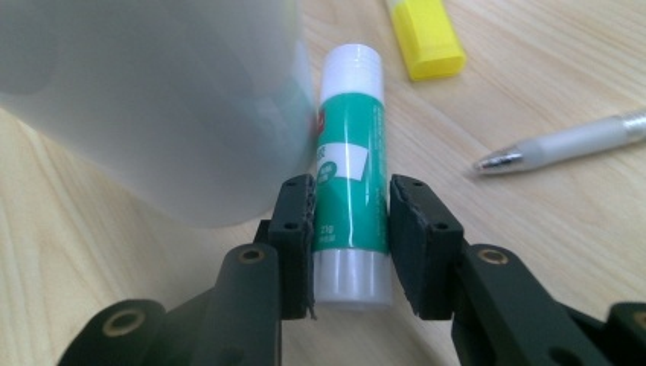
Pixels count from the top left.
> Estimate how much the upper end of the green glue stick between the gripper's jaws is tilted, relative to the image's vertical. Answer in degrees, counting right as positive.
-1
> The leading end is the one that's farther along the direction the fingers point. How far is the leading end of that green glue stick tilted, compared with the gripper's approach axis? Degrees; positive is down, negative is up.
-47
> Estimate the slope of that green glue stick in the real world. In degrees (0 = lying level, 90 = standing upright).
1 degree
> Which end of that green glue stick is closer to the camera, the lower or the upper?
lower
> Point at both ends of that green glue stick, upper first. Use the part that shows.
column 349, row 44 and column 354, row 308
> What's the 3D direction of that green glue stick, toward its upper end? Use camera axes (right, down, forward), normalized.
x=0.02, y=-0.90, z=0.43
